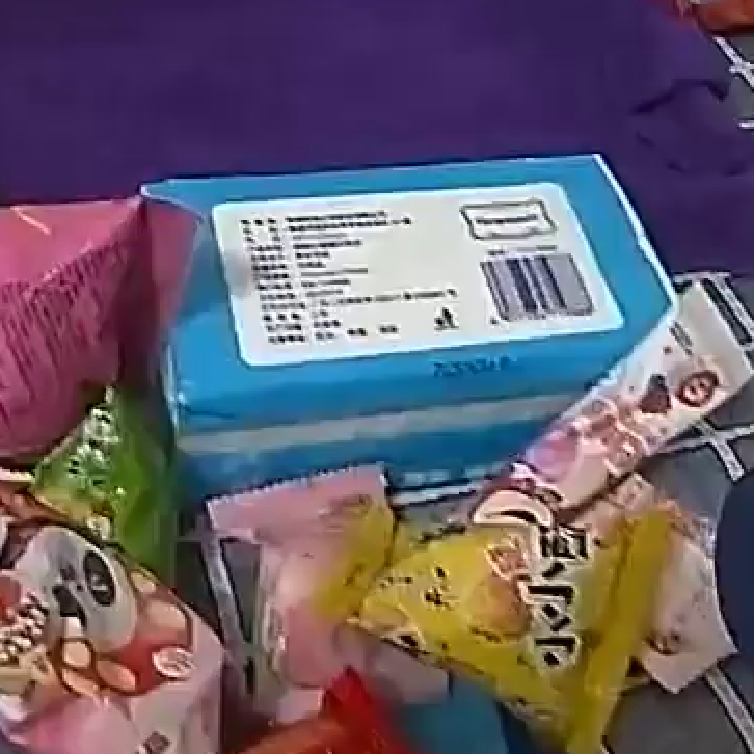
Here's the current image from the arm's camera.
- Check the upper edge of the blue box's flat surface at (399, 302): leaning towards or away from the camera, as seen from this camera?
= away
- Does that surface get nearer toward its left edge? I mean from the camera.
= yes
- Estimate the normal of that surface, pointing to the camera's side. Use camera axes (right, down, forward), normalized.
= [0.15, -0.62, -0.77]
